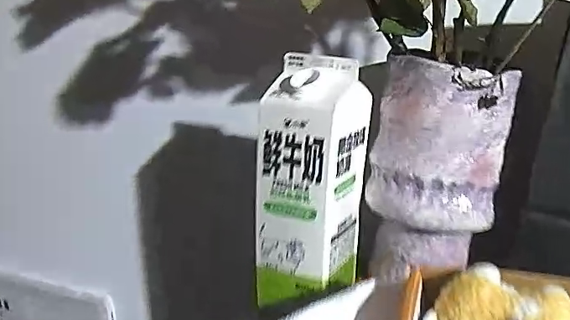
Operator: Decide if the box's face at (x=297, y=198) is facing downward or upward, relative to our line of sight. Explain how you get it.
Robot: Normal (right, down, forward): (-0.49, 0.23, -0.84)
Result: downward
